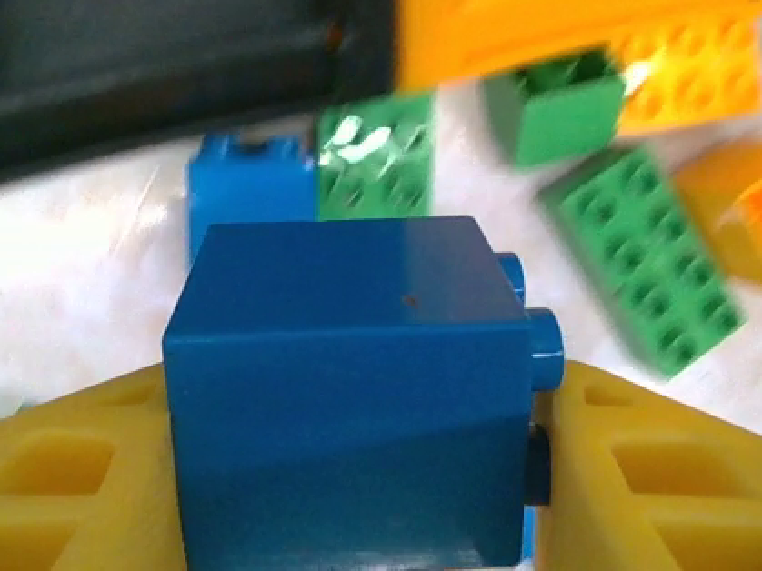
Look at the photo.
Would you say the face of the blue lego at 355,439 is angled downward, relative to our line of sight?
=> yes
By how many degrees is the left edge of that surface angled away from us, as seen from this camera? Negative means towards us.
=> -3
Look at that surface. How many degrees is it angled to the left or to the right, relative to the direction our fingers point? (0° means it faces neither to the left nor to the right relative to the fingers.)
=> right by 3 deg
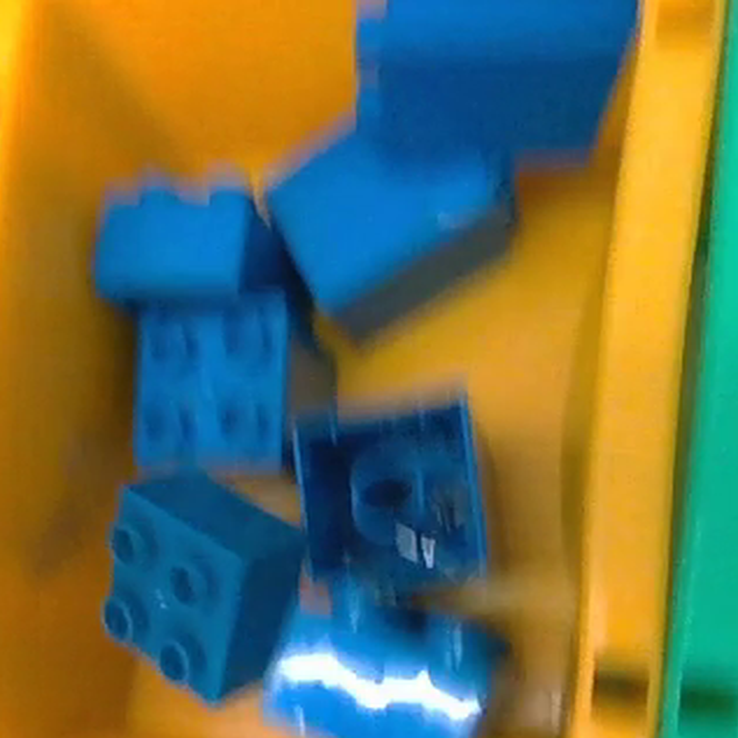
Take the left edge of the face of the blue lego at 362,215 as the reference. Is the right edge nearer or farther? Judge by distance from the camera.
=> nearer
